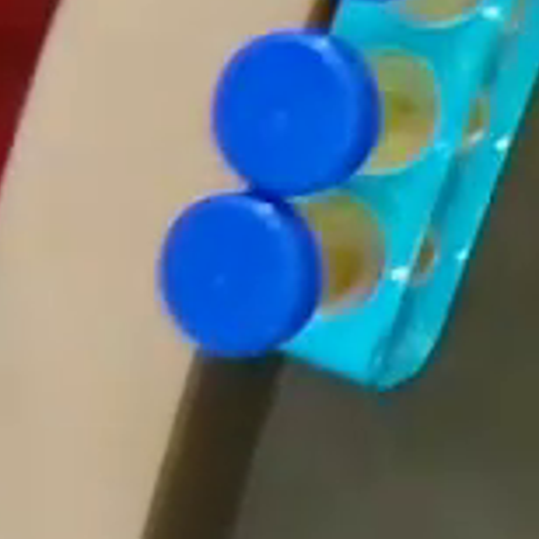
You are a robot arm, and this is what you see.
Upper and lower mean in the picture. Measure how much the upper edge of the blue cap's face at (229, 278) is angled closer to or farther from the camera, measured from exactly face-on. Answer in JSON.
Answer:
{"direction": "closer", "degrees": 7}
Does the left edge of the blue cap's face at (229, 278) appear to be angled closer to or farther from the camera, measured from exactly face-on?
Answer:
Farther
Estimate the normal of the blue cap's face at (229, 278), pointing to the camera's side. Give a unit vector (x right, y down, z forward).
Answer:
[-0.34, 0.11, -0.93]
